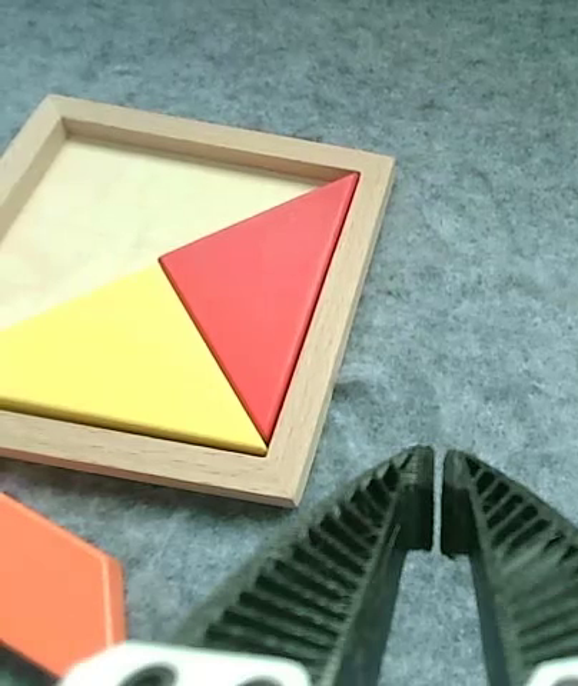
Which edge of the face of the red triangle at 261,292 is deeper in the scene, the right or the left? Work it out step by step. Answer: Normal (right, down, forward): (-0.15, -0.49, -0.86)
Result: The left edge.
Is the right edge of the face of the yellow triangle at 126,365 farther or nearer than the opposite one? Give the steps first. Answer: Normal (right, down, forward): (-0.15, -0.49, -0.86)
Result: Nearer.
